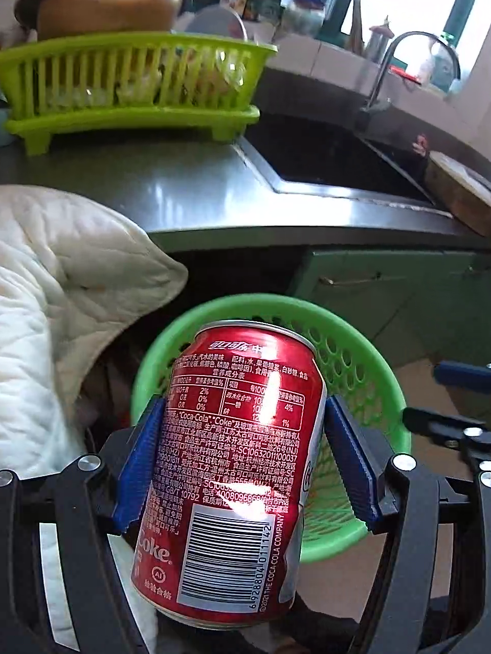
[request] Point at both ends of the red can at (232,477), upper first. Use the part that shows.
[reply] (266,323) and (196,626)
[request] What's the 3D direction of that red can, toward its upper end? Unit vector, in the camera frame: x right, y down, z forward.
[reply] x=0.21, y=-0.86, z=0.46
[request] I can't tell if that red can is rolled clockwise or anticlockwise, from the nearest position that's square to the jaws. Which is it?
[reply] Clockwise.
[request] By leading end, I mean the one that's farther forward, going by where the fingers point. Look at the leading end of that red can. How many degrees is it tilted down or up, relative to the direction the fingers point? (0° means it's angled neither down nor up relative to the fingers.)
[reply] Up by 45 deg.
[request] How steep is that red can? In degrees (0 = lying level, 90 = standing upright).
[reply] 10 deg.
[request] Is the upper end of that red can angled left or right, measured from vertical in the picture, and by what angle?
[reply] Right by 13 deg.
